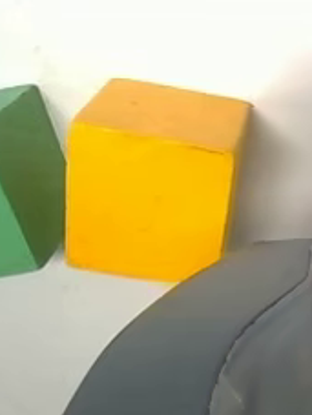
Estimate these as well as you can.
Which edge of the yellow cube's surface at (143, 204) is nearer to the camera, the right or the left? The right edge
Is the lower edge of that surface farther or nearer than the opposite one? Farther
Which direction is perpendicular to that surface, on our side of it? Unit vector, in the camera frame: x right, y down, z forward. x=-0.20, y=0.42, z=-0.89
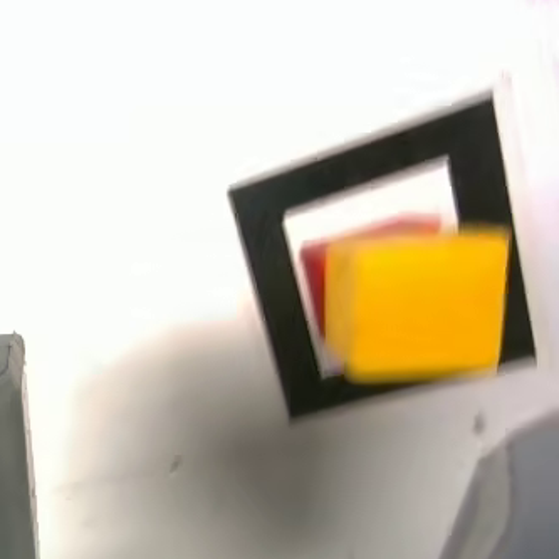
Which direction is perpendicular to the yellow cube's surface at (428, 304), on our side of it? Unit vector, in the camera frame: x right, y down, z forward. x=0.16, y=0.18, z=-0.97
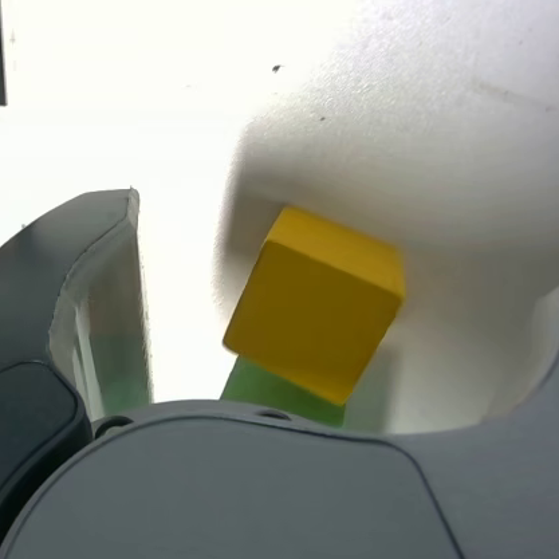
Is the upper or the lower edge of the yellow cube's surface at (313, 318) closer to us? The upper edge
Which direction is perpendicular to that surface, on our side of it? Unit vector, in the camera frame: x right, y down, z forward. x=-0.15, y=0.35, z=-0.92
